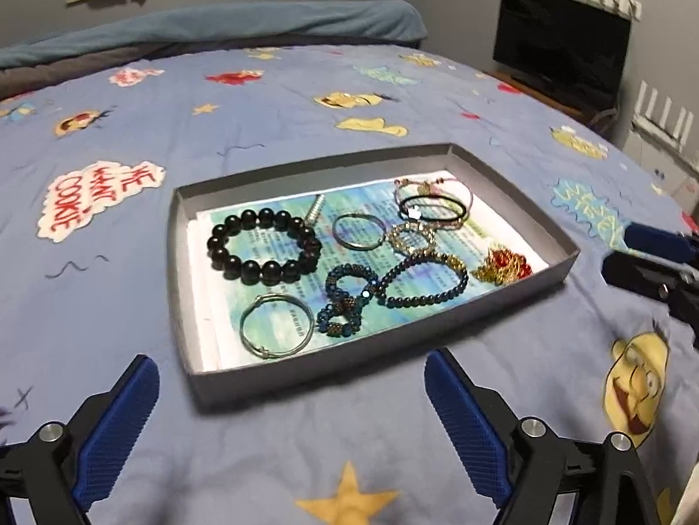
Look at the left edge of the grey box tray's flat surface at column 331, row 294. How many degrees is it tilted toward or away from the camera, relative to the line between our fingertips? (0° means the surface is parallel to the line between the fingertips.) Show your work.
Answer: Normal (right, down, forward): (0.08, -0.73, -0.68)
Line between the fingertips: (0.99, 0.01, 0.17)
Result: Away by 2°.
